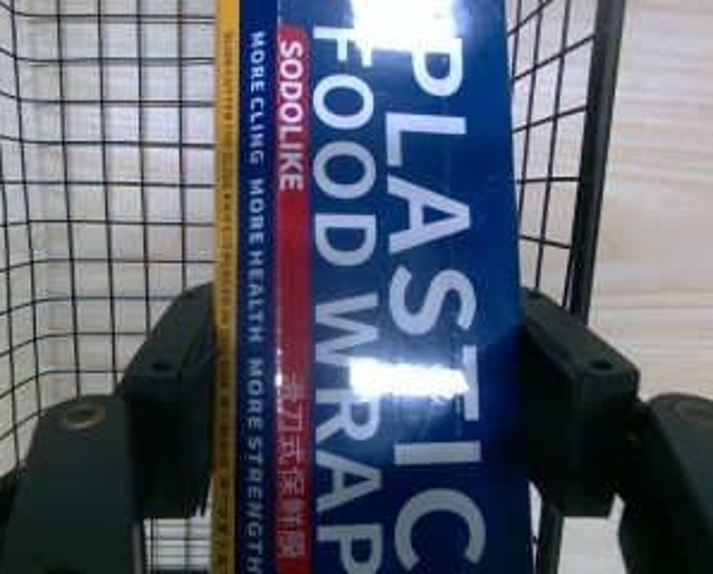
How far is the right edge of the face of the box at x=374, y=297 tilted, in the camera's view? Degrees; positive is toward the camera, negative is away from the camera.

-14

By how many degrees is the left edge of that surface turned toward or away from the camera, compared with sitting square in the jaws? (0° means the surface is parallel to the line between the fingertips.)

6° toward

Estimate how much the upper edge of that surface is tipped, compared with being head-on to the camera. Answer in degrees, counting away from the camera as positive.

1

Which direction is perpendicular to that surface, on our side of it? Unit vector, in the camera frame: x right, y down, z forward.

(0.21, -0.04, -0.98)

